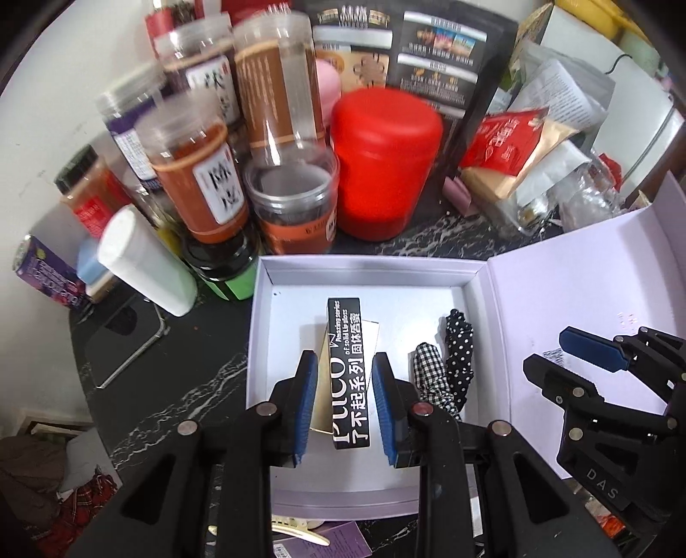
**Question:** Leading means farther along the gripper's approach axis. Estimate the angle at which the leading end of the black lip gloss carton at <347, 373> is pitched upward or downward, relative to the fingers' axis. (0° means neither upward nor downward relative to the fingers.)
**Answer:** 52 degrees upward

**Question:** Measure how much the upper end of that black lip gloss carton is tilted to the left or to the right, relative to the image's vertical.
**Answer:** 4 degrees to the left

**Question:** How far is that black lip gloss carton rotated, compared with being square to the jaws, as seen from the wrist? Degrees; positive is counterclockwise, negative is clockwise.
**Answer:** 5

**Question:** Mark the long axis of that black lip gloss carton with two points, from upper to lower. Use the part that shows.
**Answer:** <341, 297> and <352, 448>

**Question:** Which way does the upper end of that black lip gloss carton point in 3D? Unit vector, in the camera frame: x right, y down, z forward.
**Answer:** [-0.07, -0.90, 0.43]

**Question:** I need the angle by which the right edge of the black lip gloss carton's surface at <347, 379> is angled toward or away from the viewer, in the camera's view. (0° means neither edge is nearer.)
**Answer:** 6 degrees away from the viewer

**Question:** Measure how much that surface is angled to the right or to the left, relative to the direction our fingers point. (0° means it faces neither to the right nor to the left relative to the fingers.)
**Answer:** 5 degrees to the right

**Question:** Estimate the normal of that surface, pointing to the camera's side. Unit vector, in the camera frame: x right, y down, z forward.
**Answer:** [0.08, -0.43, -0.90]

